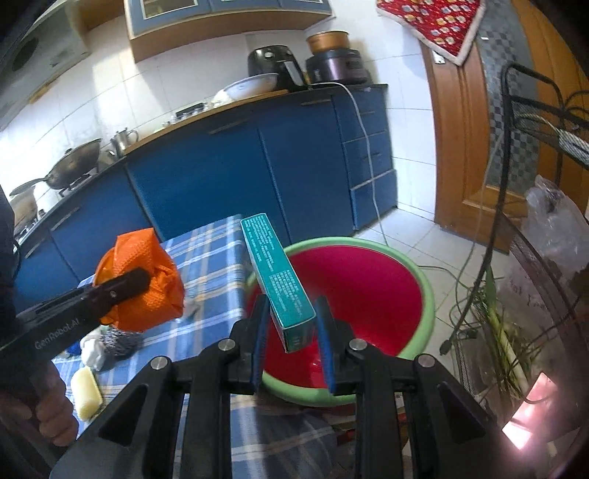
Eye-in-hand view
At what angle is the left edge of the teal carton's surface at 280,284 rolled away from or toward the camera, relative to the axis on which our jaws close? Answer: Away by 2 degrees
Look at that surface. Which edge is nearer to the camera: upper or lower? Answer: Lower
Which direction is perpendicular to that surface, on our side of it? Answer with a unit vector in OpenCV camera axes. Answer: x=-0.02, y=-0.70, z=-0.72
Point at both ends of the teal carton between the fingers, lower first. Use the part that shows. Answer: 306,347 and 252,214
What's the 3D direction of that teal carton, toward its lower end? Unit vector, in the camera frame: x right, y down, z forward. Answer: x=0.36, y=0.68, z=-0.64
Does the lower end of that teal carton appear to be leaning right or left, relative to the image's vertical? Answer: Right
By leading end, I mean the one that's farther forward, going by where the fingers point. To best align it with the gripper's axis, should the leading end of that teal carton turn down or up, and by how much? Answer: Turn it down by 33 degrees
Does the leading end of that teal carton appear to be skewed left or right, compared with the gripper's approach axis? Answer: Left
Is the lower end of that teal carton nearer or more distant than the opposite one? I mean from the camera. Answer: Nearer
